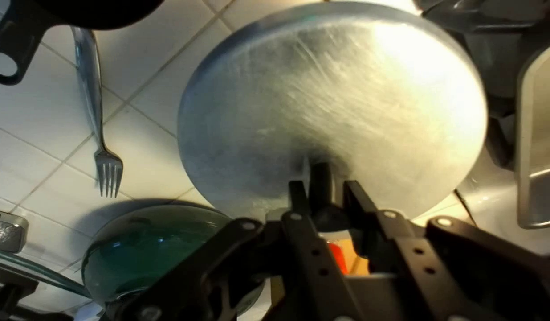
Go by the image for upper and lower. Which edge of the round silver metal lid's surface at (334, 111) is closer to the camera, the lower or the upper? The upper edge
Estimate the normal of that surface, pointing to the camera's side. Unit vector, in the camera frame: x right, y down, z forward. (-0.06, 0.67, -0.74)
